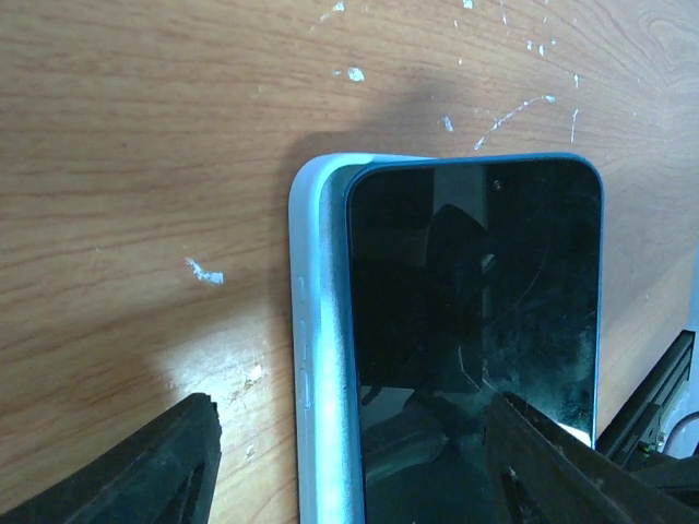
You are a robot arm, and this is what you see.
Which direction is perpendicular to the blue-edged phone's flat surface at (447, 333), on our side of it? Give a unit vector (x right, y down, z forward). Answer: x=0.21, y=0.18, z=-0.96
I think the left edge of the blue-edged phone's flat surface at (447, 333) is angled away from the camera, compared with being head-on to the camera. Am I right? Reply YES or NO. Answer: NO
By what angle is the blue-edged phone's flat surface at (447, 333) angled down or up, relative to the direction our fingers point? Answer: 14 deg up
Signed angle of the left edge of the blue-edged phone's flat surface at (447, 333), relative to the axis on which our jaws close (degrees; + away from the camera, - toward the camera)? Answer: -12
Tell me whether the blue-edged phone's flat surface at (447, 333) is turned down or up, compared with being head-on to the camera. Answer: down
